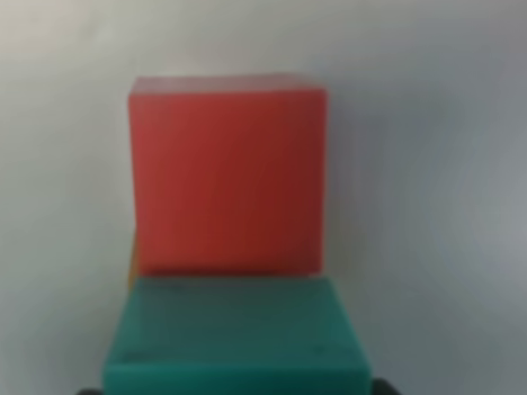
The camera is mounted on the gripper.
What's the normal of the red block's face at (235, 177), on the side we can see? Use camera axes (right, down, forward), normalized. (0.14, 0.20, -0.97)
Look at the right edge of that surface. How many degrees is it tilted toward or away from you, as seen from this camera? 6° away from me
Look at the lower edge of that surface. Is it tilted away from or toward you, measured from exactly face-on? Away from me
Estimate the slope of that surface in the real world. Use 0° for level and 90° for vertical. 2°
